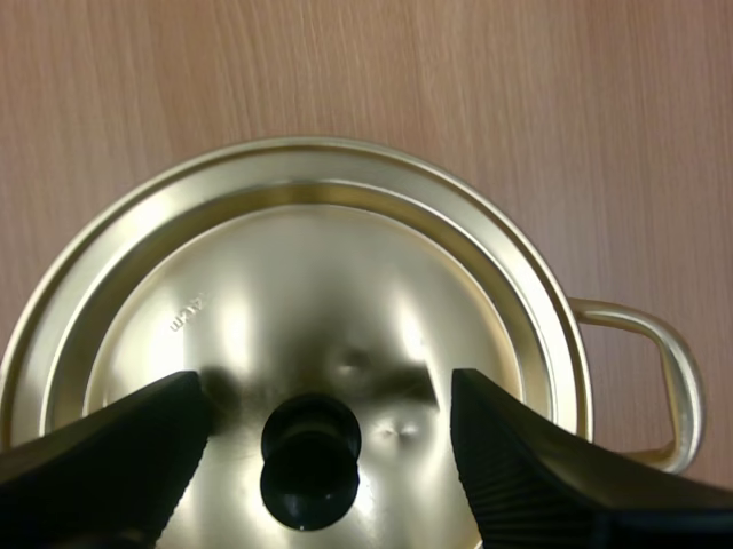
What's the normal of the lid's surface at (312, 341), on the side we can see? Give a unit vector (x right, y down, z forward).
(0.11, -0.04, -0.99)

